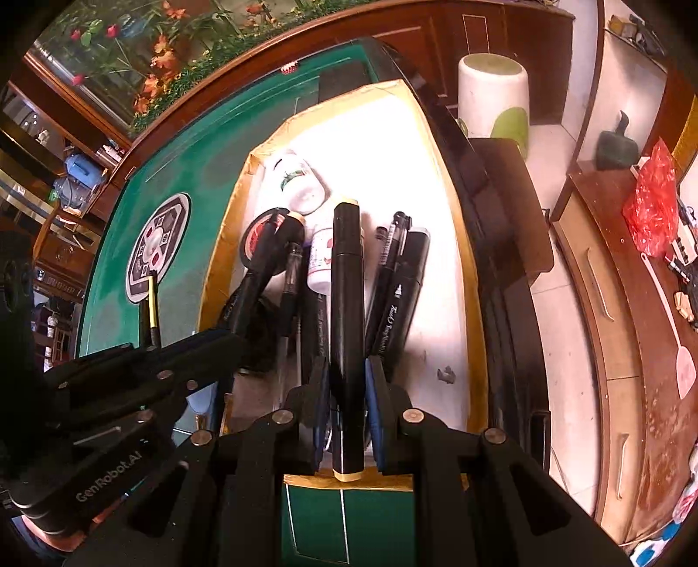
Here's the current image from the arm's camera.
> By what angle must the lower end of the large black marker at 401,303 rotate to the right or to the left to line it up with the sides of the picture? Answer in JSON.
{"turn": "right", "degrees": 15}
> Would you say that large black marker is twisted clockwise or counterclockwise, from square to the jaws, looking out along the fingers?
CW
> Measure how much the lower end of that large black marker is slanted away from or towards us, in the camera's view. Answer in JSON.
{"direction": "towards", "degrees": 15}
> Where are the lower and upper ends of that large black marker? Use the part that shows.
379,378 and 419,227
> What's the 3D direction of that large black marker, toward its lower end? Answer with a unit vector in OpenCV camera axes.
[-0.29, 0.92, -0.25]
